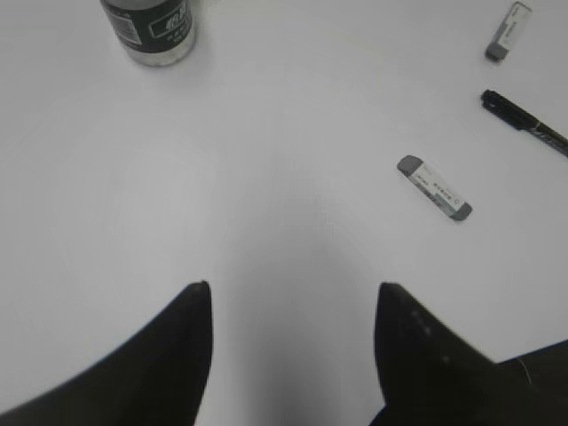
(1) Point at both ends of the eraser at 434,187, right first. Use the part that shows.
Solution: 467,217 and 402,158
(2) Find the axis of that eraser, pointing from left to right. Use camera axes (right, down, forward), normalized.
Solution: x=0.72, y=0.69, z=-0.07
